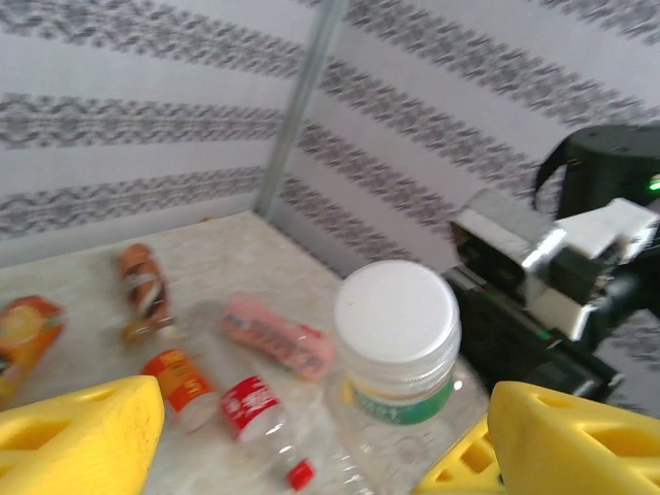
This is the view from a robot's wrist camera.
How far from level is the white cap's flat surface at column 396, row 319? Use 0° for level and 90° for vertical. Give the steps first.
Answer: Normal (right, down, forward): [-0.15, -0.56, -0.82]
Up: [0.37, -0.80, -0.47]
Result: 39 degrees
